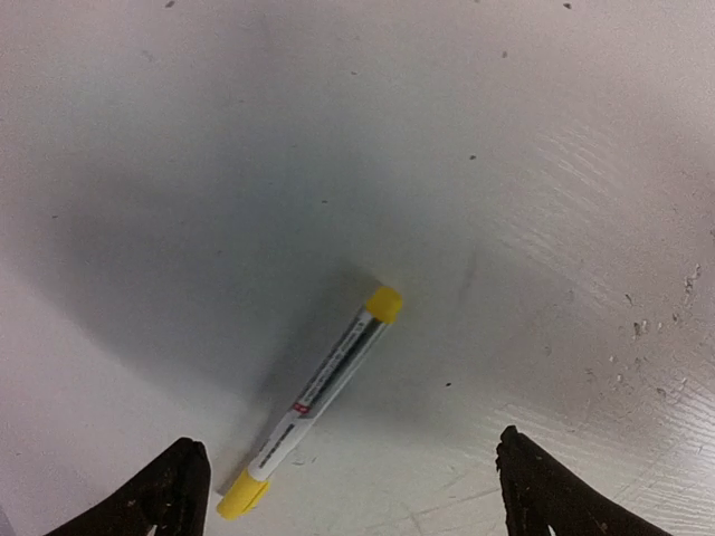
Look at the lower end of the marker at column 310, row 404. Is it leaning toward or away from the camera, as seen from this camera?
Away from the camera.
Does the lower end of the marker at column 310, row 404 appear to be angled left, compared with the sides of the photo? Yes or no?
Yes.
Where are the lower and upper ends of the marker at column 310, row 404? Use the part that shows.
column 224, row 517 and column 393, row 289
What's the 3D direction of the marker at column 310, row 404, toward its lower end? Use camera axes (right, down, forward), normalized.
x=-0.53, y=0.81, z=0.25
